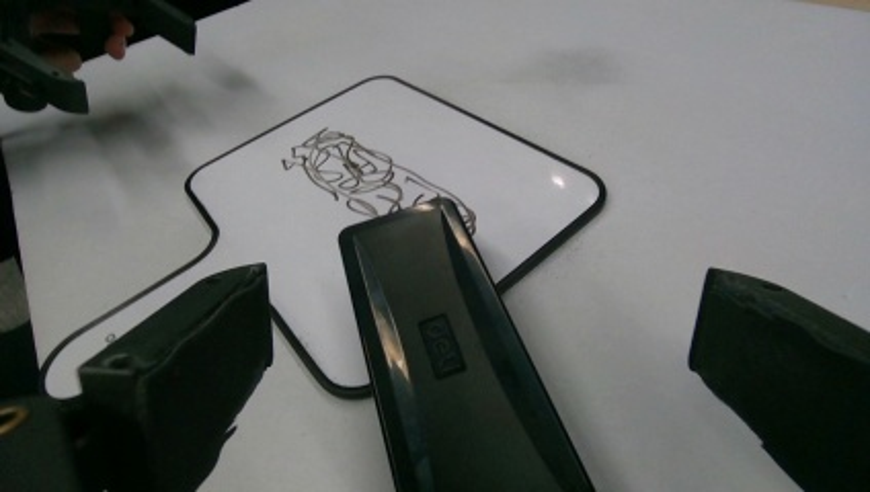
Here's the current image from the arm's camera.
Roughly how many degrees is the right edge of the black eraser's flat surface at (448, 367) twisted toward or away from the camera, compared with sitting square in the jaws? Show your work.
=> Normal (right, down, forward): [-0.14, -0.63, -0.76]
Line between the fingertips: [1.00, 0.01, 0.01]
Result: Toward by 9 deg.
